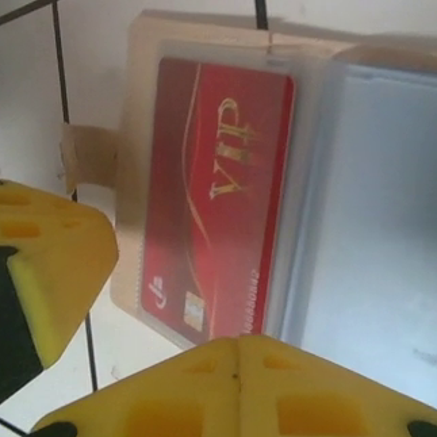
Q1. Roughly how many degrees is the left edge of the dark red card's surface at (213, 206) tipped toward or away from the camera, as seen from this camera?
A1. 45 degrees away from the camera

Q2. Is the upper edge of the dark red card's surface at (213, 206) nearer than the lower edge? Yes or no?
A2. yes

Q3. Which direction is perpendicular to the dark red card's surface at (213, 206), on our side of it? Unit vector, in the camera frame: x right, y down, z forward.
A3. [-0.70, 0.14, -0.70]

